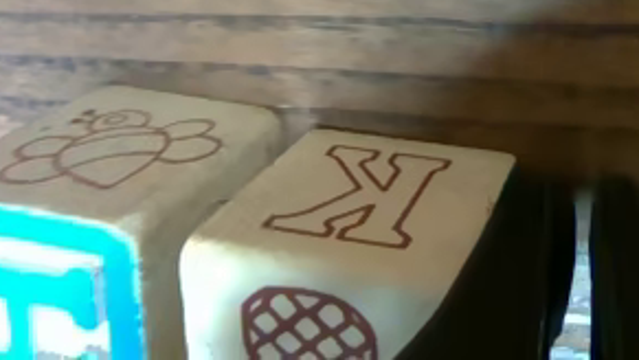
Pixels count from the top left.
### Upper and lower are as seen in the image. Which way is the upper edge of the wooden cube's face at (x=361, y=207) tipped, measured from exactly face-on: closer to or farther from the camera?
Farther from the camera

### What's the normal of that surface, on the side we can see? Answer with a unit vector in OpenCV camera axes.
[-0.04, -0.85, -0.52]

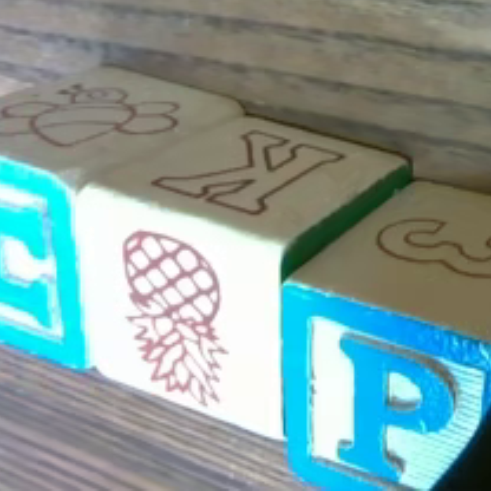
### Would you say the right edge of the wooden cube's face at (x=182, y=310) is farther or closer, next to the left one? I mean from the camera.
Closer

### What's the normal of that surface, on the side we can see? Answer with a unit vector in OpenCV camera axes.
[-0.64, 0.43, -0.64]

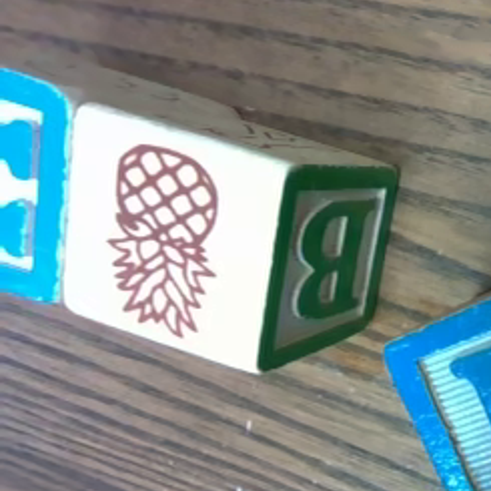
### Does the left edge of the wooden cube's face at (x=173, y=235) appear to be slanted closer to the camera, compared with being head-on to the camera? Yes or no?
No

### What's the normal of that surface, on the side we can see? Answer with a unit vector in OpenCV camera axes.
[-0.61, 0.11, -0.78]

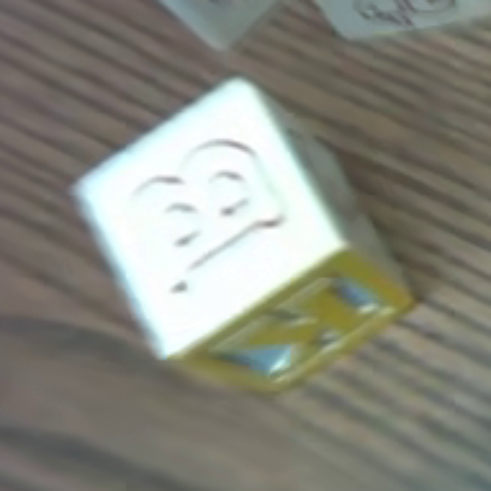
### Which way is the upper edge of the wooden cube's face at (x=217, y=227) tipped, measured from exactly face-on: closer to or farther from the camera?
Farther from the camera

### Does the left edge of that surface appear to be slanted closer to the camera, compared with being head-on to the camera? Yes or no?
No

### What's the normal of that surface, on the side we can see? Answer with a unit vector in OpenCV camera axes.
[-0.51, -0.28, -0.81]

